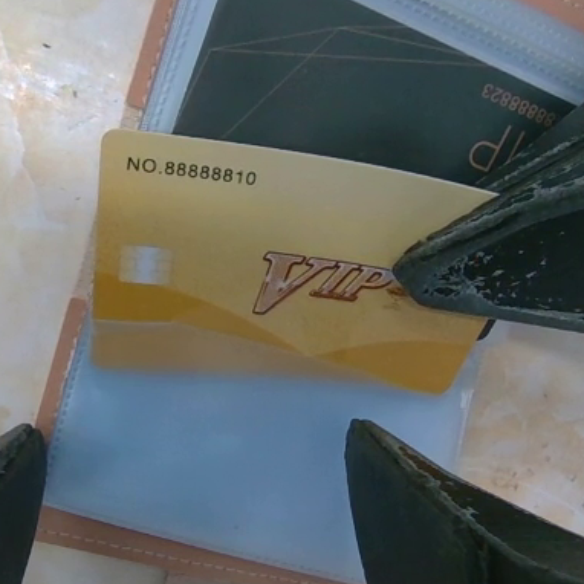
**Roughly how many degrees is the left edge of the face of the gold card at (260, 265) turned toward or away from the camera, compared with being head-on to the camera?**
8° toward.

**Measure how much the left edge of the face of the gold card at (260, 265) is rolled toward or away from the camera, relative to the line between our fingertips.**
3° toward.

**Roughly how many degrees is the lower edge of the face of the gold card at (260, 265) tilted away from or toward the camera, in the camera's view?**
32° away.

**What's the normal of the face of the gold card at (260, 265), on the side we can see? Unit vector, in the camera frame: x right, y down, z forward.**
[0.16, 0.56, -0.81]

